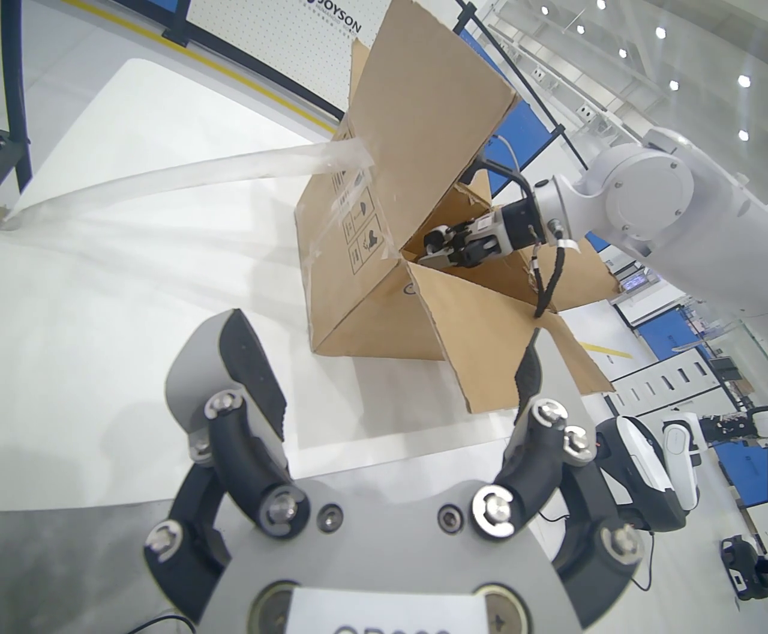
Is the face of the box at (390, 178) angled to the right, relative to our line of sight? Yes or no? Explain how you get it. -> Normal (right, down, forward): x=-0.81, y=-0.07, z=-0.58
Result: no
